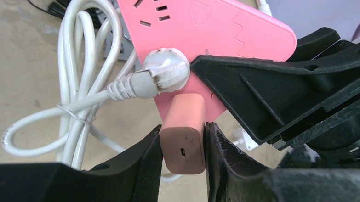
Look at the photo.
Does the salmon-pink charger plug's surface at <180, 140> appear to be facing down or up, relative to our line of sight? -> down
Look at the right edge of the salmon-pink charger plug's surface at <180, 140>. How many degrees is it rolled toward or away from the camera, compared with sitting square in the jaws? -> 5 degrees toward
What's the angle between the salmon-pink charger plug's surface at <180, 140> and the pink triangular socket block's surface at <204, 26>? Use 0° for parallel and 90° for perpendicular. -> 6 degrees
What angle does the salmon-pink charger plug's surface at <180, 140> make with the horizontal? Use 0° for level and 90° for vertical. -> 52 degrees
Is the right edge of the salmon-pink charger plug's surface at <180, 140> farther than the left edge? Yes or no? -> no
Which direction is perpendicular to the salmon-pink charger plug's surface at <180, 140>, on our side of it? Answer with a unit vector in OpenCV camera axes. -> [-0.16, 0.41, -0.90]
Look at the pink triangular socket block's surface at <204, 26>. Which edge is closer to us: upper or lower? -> upper
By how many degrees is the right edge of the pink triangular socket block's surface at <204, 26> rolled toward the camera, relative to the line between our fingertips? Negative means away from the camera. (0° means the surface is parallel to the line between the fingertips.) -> 1
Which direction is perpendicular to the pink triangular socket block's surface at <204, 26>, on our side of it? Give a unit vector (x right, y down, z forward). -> [-0.10, 0.49, -0.87]
